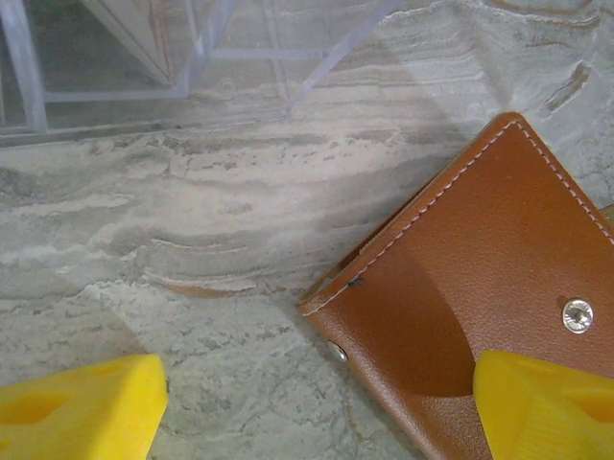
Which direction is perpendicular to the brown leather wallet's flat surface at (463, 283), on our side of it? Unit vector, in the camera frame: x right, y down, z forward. (0.11, -0.03, -0.99)
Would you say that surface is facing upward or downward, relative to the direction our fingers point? Up.
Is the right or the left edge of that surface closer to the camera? Left.
